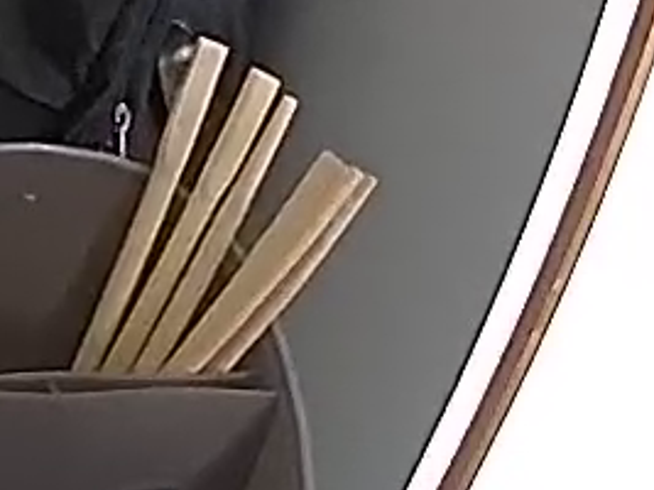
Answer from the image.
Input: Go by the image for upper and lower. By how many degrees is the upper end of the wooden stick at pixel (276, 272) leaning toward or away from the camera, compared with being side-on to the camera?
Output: 6 deg toward the camera
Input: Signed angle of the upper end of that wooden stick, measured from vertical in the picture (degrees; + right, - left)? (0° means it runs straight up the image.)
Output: 38
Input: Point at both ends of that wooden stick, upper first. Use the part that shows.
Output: (357, 163) and (192, 378)
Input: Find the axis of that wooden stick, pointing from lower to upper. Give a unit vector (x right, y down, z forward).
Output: [0.63, -0.78, -0.07]
